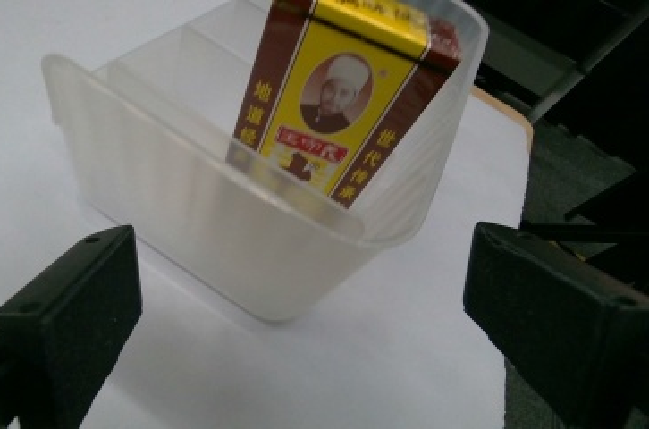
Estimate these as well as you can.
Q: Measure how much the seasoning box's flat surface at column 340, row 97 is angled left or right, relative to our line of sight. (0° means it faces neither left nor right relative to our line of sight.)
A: Left by 4°
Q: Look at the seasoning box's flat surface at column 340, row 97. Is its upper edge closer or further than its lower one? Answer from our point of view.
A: Closer
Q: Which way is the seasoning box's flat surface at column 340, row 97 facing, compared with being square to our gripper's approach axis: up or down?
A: Down
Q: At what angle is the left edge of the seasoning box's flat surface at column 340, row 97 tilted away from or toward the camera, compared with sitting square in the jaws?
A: Away by 11°
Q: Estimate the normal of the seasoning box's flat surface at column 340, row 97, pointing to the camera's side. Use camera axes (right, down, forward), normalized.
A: x=-0.10, y=0.76, z=-0.64
